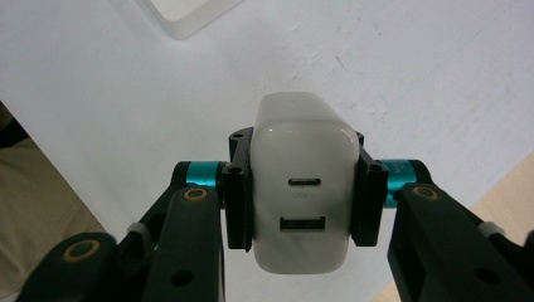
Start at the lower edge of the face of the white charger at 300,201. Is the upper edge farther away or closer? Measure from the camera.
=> Closer.
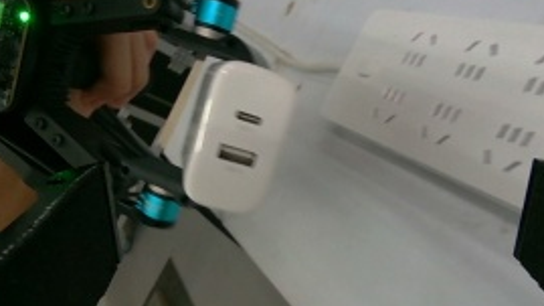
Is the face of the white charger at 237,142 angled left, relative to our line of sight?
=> No.
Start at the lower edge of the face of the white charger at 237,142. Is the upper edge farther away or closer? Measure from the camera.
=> Closer.
